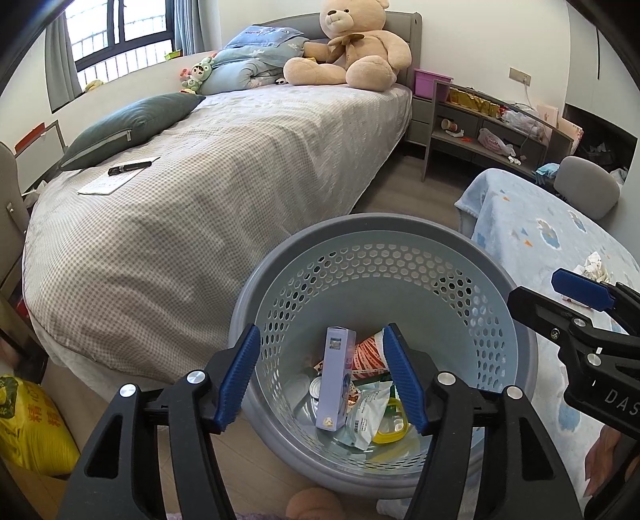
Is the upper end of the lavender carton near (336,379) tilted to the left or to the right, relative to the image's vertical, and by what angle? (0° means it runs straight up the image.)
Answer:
7 degrees to the right
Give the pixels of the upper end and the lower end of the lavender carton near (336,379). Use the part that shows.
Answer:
(342,327) and (328,431)
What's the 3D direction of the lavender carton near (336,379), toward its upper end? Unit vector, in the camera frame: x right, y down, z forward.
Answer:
(0.12, -0.93, 0.33)
